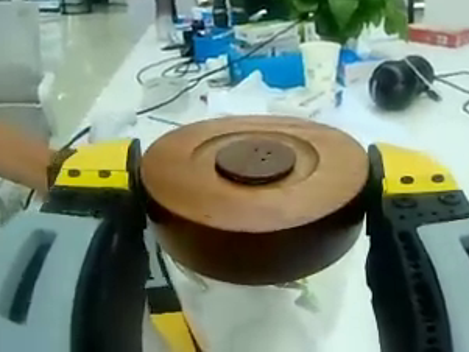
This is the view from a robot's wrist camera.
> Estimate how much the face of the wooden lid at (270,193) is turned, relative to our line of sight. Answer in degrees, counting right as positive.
-1
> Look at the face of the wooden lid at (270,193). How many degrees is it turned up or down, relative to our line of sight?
Up by 46°.
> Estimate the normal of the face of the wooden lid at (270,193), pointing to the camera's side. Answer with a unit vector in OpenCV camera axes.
(-0.05, -0.76, -0.65)
